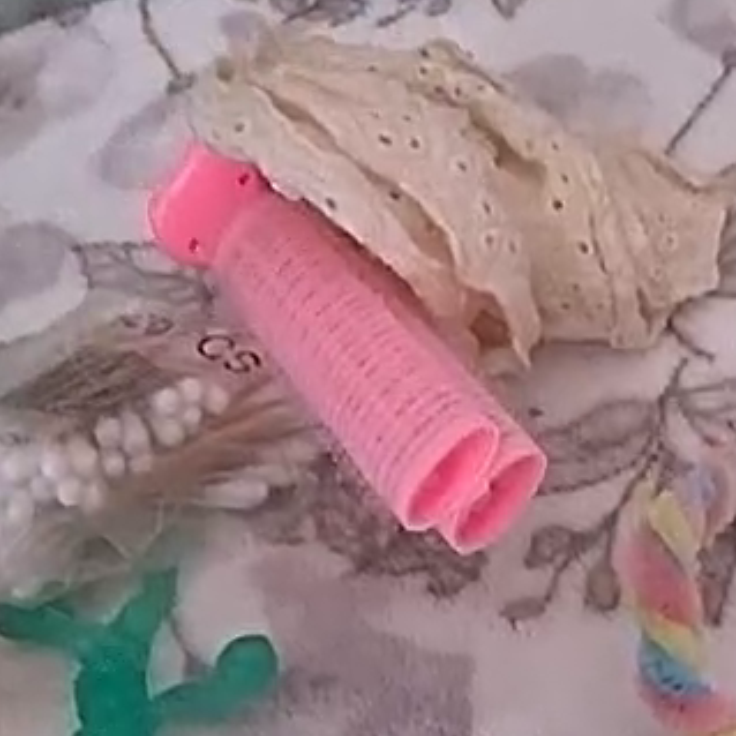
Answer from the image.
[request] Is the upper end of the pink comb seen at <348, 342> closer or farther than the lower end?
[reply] Farther.
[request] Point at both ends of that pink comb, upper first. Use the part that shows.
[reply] <189, 156> and <506, 529>
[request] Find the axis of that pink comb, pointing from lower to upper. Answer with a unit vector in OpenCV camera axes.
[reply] [-0.45, -0.53, 0.72]
